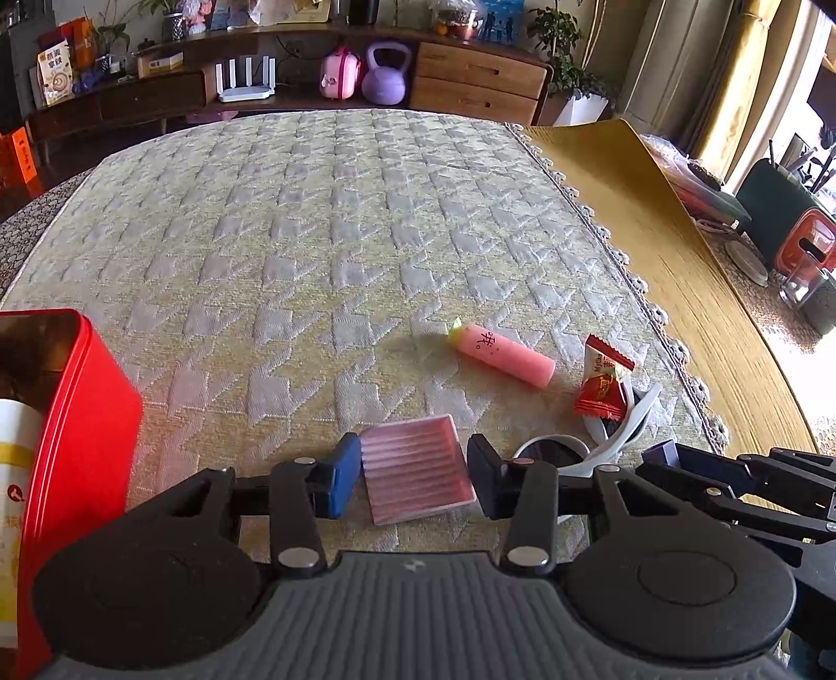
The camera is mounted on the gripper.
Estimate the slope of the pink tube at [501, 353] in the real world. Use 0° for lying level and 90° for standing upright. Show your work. Ends: left [450, 329]; right [551, 376]
Axis, right to left (right, down, forward): (-0.91, -0.41, 0.10)
Up: (0.15, -0.62, -0.77)
Result: 2°.
